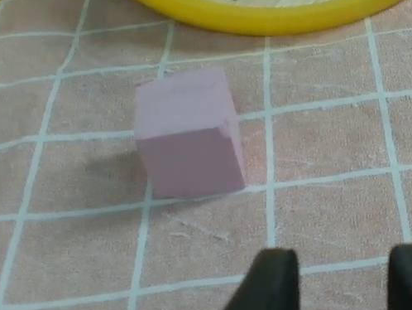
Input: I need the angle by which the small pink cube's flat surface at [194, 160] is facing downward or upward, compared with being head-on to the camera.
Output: 46 degrees downward
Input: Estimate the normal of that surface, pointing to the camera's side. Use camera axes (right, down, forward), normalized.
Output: x=-0.03, y=0.72, z=-0.69
